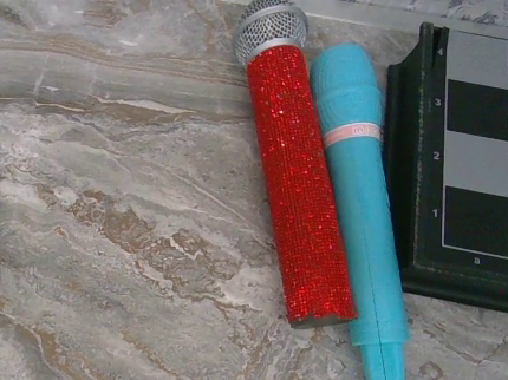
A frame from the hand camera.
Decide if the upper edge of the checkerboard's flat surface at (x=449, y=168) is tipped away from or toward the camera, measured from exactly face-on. away
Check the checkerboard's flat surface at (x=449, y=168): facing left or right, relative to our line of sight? right
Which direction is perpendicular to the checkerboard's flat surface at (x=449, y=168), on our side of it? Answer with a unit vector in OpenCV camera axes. x=0.23, y=-0.44, z=-0.87
